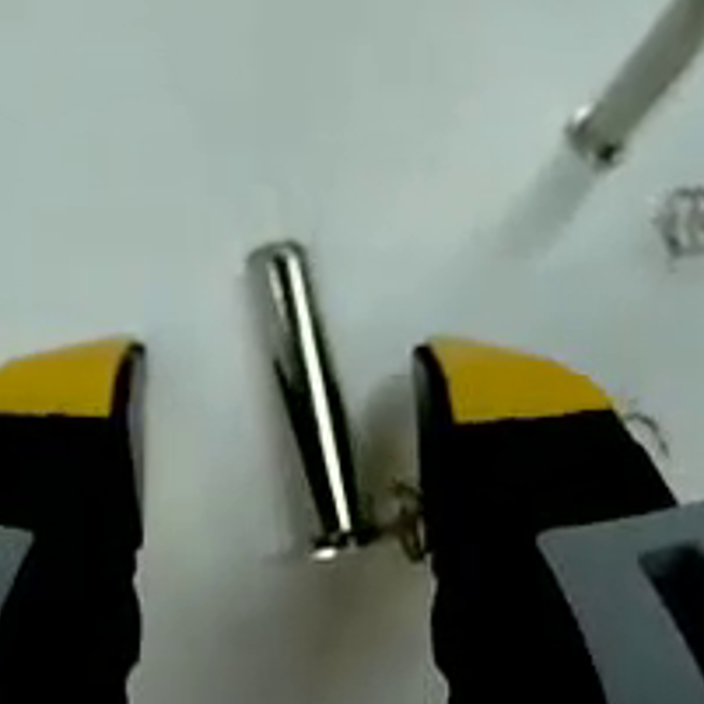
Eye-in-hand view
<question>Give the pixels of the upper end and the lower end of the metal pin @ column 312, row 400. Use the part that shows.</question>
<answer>column 275, row 243 and column 350, row 554</answer>
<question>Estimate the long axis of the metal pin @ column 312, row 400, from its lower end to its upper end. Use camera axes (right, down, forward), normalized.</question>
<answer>x=-0.25, y=-0.94, z=0.23</answer>
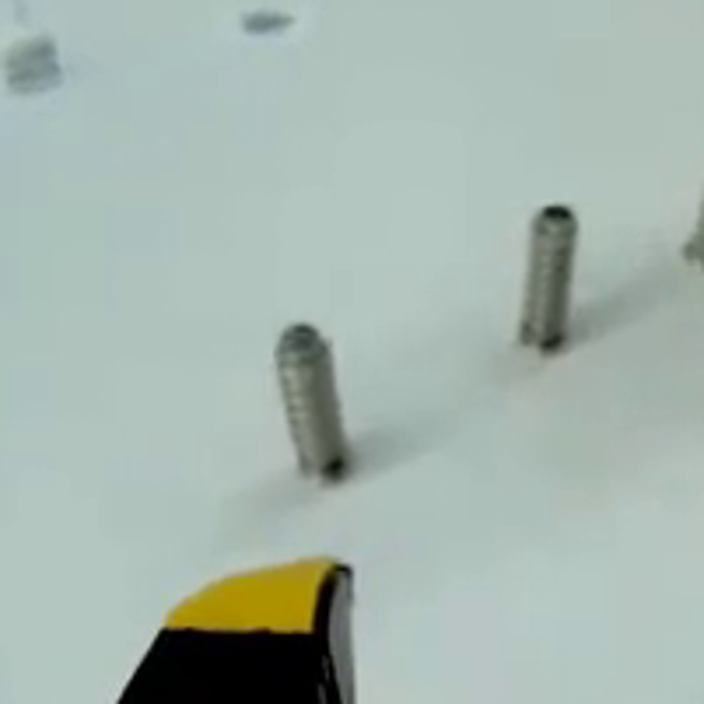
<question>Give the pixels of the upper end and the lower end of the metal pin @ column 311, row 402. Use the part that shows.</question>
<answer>column 297, row 324 and column 327, row 479</answer>
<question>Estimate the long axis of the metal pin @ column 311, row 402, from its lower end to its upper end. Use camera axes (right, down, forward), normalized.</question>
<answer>x=-0.07, y=-0.70, z=-0.71</answer>
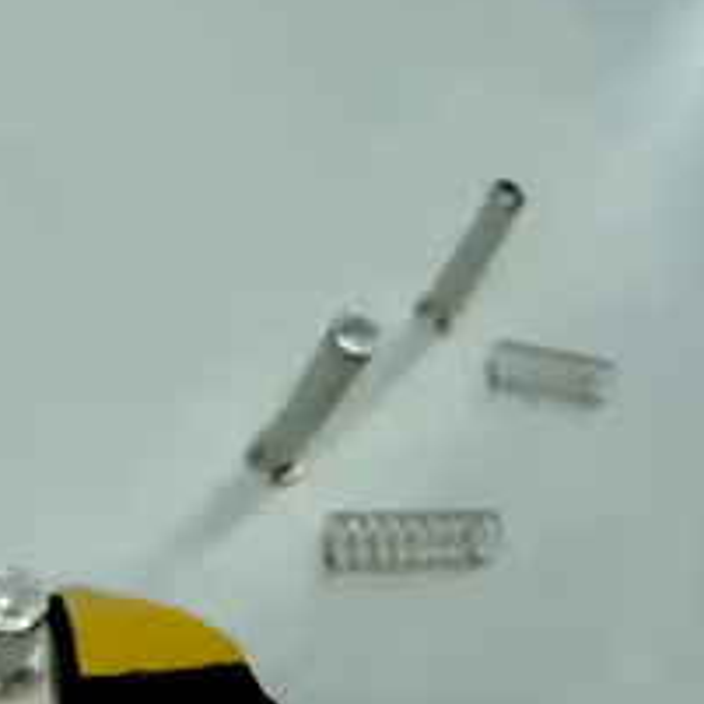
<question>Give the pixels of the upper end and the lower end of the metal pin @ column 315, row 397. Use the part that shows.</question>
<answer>column 365, row 318 and column 263, row 474</answer>
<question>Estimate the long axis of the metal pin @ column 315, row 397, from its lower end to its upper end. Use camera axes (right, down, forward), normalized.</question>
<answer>x=0.39, y=-0.59, z=-0.70</answer>
